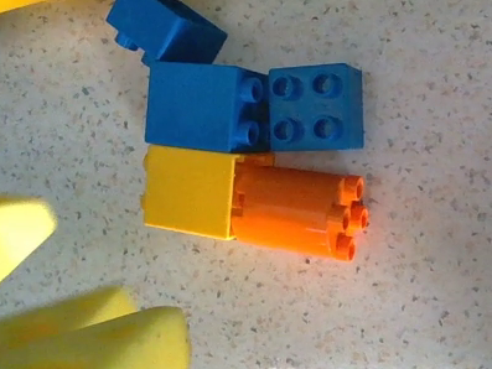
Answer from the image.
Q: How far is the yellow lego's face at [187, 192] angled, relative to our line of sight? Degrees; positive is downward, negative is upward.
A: 7
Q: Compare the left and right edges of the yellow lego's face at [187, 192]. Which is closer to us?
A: right
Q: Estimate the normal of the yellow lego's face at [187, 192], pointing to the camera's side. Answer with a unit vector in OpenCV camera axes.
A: [-0.51, 0.08, -0.85]
